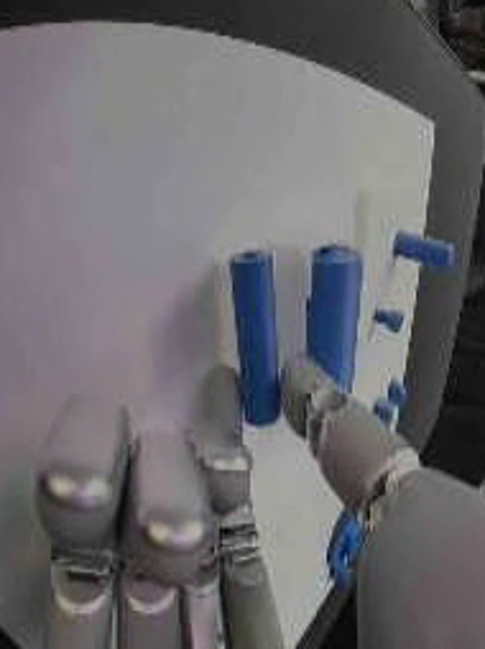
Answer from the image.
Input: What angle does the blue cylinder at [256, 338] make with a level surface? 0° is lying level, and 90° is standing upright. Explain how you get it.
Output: Ends: lower [263, 424]; upper [249, 251]
Axis, upper to lower (right, down, forward): x=0.11, y=0.93, z=0.35
Up: x=0.73, y=0.19, z=-0.66
Result: 2°.
